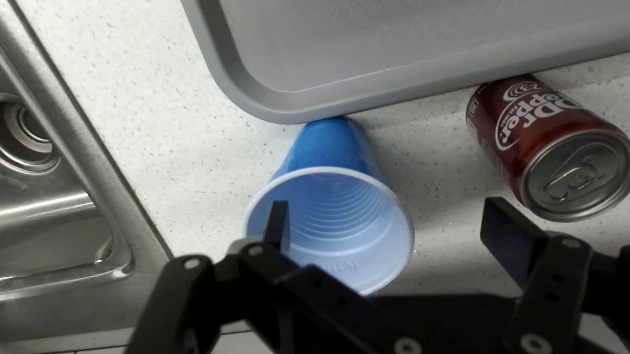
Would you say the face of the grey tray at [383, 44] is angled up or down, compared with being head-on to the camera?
Down.
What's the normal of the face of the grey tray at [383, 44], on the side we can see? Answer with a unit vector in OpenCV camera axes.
(-0.10, 0.51, -0.85)
